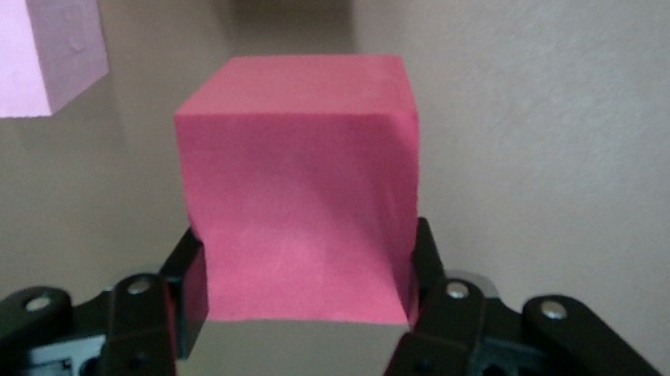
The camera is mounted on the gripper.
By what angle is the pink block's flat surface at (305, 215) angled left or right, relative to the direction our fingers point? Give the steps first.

Normal (right, down, forward): x=-0.08, y=0.48, z=-0.87
Fingers: x=0.02, y=-0.32, z=0.95
Result: left by 4 deg

